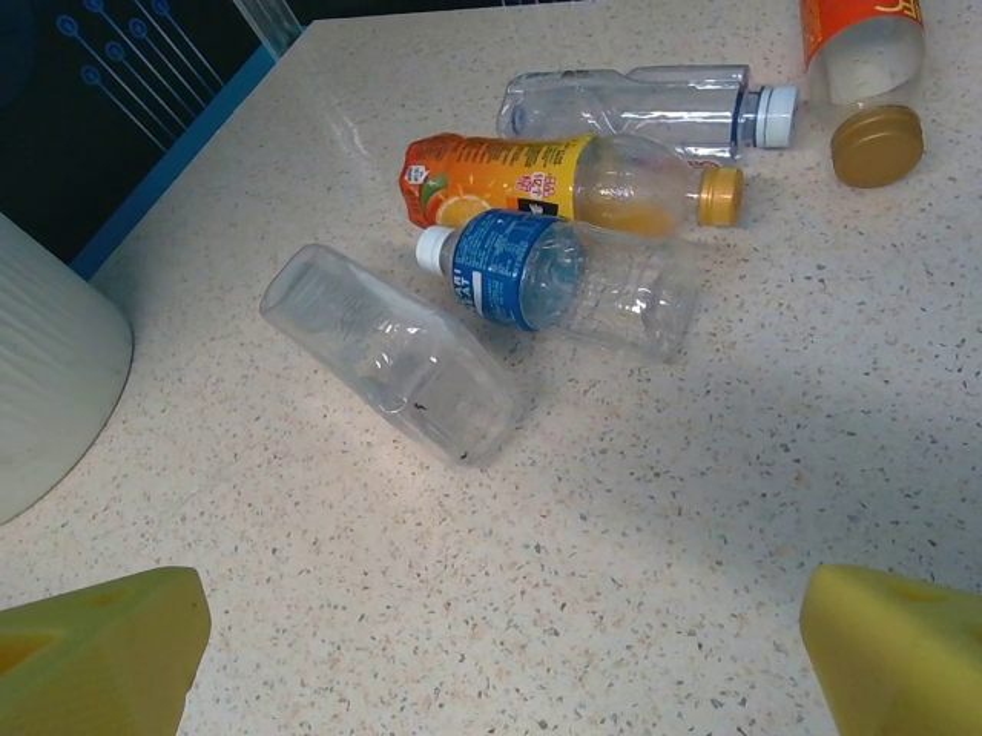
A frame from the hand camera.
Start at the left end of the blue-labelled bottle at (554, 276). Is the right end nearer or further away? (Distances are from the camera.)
nearer
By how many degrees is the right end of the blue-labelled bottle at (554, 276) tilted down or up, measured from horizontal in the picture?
13° down
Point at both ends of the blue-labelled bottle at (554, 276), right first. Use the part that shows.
(694, 309) and (417, 244)
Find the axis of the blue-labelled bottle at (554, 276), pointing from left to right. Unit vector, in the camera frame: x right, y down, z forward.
(0.83, 0.28, -0.49)
